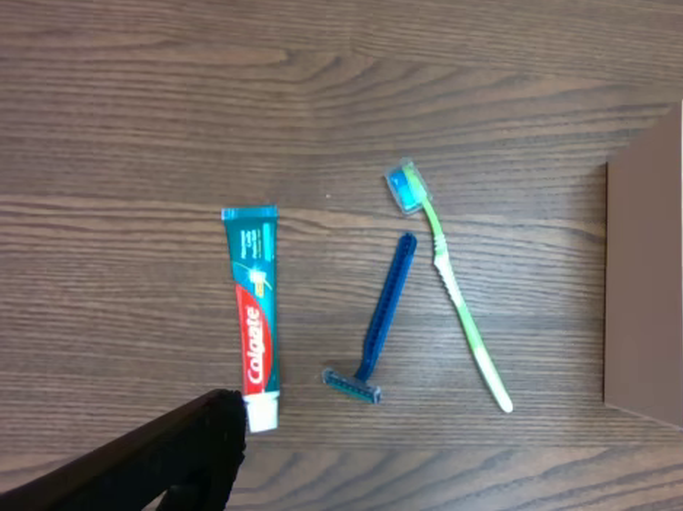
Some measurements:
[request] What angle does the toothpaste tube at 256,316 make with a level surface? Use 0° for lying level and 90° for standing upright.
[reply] 6°
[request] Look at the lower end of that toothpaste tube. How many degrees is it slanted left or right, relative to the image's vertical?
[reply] right by 4°
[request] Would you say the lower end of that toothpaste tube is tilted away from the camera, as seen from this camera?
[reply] no
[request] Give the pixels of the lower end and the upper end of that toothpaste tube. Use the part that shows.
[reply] 265,430 and 249,206
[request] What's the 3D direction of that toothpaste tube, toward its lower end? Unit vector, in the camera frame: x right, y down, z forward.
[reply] [0.11, 0.95, -0.29]
